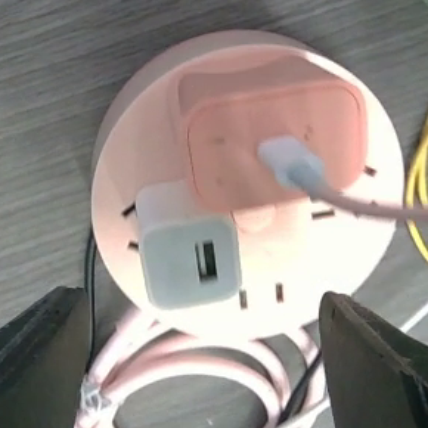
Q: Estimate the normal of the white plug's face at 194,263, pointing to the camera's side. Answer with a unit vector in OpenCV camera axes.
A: (0.17, 0.36, -0.92)
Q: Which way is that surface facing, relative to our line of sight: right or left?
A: right
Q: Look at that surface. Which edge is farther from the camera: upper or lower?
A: lower
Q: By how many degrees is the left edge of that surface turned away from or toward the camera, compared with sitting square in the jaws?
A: toward by 9°
